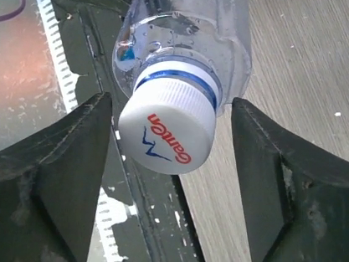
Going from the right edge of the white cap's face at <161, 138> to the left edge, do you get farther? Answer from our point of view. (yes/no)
yes
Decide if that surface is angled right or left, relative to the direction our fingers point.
left
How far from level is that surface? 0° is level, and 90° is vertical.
32 degrees
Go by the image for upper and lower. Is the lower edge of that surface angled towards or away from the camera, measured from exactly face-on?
away from the camera
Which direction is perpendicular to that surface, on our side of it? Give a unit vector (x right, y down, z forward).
(-0.20, 0.62, -0.76)
